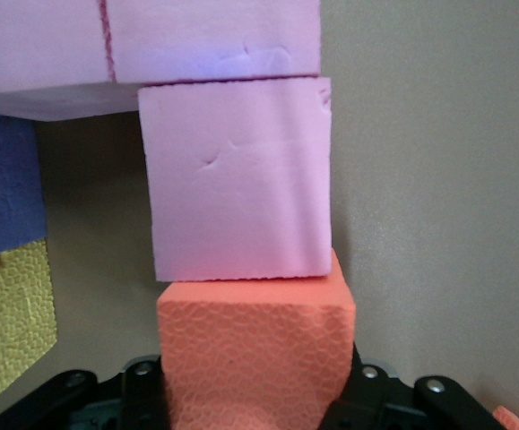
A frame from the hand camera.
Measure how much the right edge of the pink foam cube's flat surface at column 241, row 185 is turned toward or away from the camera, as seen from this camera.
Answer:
Toward by 6 deg.
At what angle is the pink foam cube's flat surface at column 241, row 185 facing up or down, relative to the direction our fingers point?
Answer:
Down by 7 deg.
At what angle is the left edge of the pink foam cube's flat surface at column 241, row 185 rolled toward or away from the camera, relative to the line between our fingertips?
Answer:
Toward by 1 deg.
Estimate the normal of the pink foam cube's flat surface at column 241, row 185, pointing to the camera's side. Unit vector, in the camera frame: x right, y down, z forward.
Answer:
x=-0.06, y=0.19, z=-0.98
